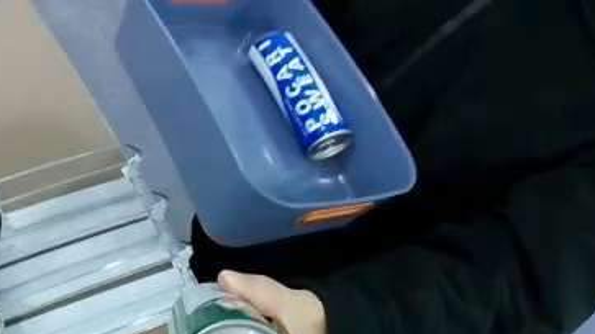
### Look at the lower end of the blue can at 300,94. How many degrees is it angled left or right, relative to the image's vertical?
Right by 32 degrees.

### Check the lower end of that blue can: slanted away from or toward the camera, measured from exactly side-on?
Toward.

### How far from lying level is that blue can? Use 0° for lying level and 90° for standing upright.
2 degrees.

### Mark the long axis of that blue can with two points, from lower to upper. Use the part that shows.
336,154 and 262,36

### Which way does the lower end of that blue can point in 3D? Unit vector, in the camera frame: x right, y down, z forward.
x=0.44, y=0.83, z=-0.33

